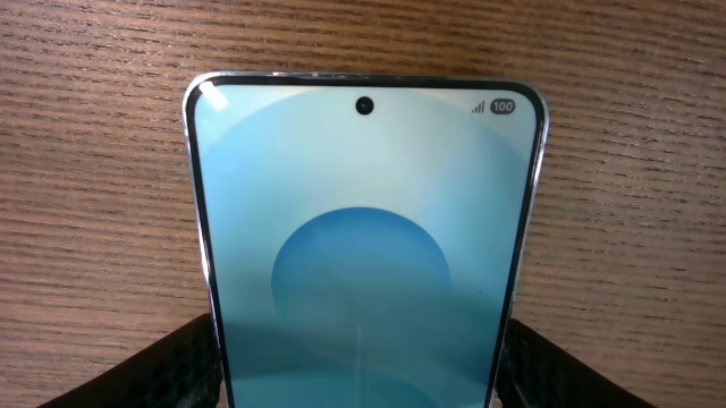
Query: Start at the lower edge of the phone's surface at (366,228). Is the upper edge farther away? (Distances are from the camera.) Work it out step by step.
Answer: Normal (right, down, forward): x=0.02, y=0.35, z=-0.94
Result: no
